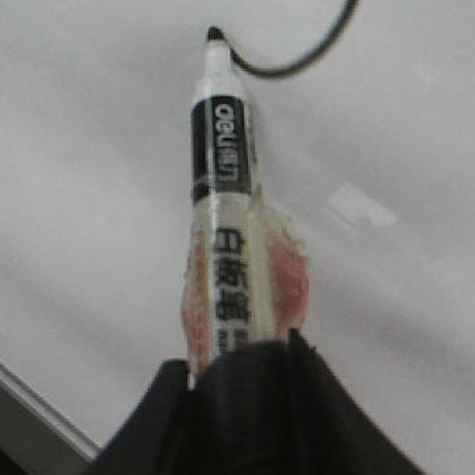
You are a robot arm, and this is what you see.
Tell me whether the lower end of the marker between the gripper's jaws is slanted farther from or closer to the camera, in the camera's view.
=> Closer to the camera.
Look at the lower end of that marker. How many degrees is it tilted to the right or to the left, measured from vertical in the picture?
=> To the right by 2 degrees.
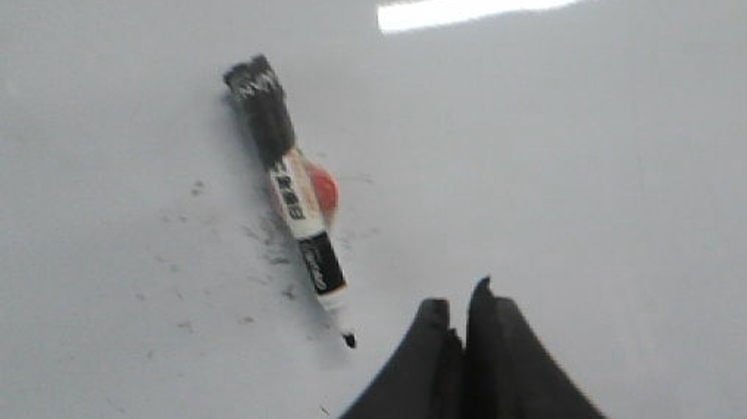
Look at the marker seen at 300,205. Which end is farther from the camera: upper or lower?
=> The lower end.
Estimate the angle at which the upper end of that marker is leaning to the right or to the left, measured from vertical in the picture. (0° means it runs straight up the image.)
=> To the left by 20 degrees.
